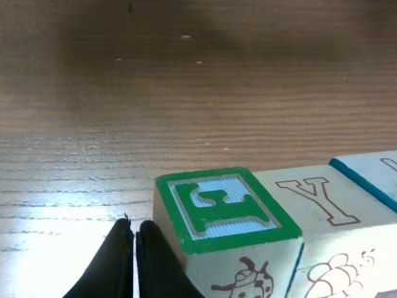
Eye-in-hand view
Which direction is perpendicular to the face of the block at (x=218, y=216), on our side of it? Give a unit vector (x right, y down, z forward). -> (0.12, -0.82, -0.56)
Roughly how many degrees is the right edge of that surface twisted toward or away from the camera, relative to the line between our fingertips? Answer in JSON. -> {"direction": "none", "degrees": 0}
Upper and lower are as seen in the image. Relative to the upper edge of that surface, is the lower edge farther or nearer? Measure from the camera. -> nearer
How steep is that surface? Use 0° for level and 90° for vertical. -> 64 degrees
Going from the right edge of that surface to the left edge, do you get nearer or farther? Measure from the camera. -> nearer
